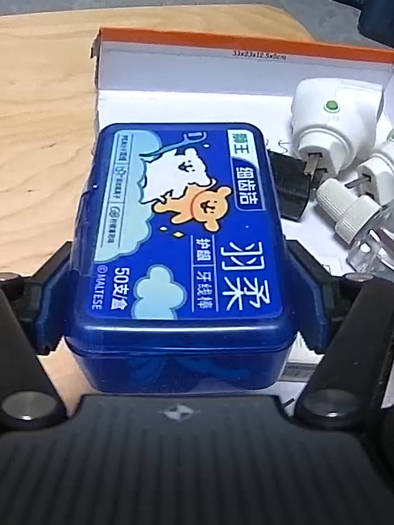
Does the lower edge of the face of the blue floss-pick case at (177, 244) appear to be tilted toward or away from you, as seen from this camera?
Toward me

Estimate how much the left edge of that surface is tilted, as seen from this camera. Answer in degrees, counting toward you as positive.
-2

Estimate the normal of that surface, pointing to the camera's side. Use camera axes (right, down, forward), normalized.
(0.01, -0.59, -0.81)

